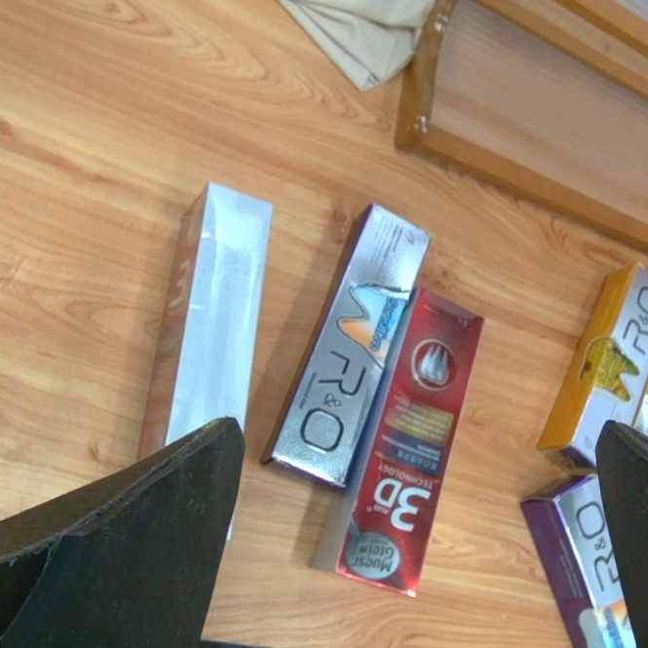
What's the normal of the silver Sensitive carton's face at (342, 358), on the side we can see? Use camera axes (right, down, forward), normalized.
(0.34, -0.27, -0.90)
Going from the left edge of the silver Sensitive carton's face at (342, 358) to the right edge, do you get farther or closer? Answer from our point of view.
farther
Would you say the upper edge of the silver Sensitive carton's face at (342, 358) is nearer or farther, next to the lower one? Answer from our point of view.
farther
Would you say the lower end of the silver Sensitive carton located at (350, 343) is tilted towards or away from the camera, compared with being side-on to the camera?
towards
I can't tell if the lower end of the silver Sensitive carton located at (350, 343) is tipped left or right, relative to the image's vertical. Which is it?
left
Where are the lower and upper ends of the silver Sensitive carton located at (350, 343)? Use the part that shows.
(304, 475) and (396, 212)
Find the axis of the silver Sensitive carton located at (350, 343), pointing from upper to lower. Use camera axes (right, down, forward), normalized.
(-0.32, 0.87, -0.38)
